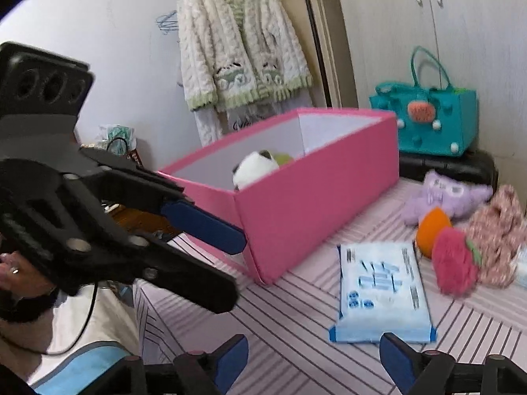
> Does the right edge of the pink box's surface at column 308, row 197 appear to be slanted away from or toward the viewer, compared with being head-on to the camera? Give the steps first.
Normal (right, down, forward): x=0.63, y=0.19, z=-0.76
Result: Away from the viewer
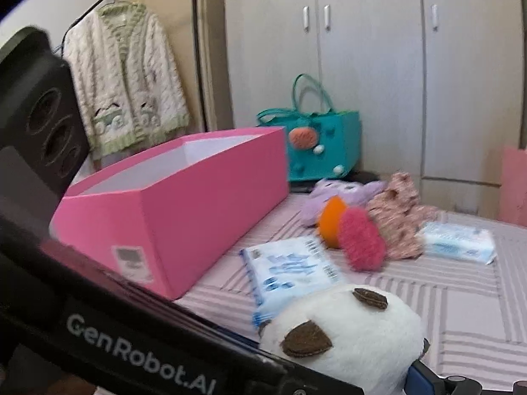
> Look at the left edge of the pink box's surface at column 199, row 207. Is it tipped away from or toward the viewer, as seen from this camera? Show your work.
Normal (right, down, forward): x=0.88, y=0.05, z=-0.47
Result: Toward the viewer
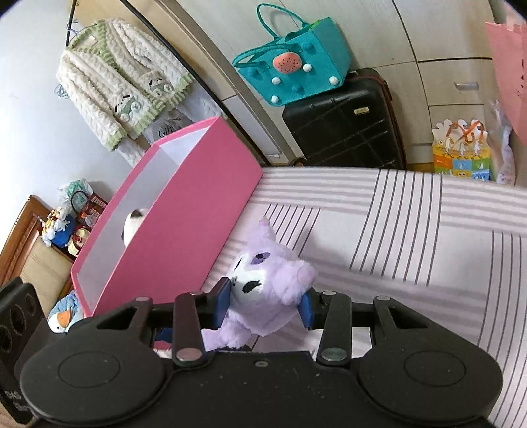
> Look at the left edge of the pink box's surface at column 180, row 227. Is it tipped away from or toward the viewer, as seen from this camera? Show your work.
Normal (right, down, forward): x=0.75, y=0.06, z=-0.66
Result: Toward the viewer
